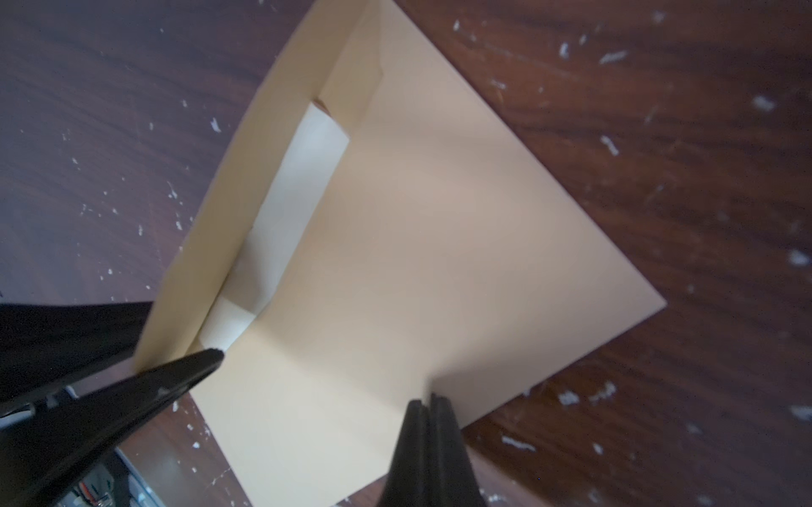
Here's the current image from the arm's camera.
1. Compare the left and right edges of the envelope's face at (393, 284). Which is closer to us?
the right edge
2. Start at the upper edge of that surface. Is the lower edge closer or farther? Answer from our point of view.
farther
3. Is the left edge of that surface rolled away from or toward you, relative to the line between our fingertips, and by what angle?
22° away from me
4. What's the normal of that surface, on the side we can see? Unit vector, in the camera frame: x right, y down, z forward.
(-0.38, 0.15, -0.91)
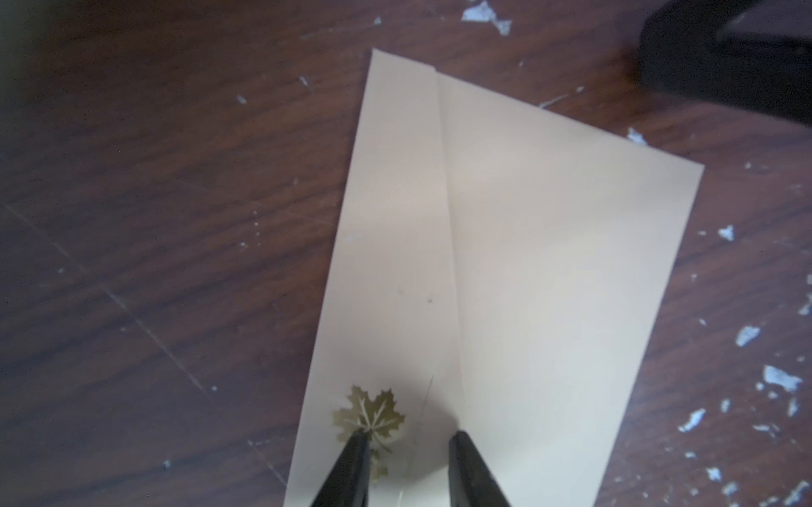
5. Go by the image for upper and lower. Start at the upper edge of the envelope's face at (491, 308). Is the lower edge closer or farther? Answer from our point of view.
farther
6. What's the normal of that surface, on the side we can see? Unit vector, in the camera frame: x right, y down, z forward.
(0.08, 0.09, -0.99)
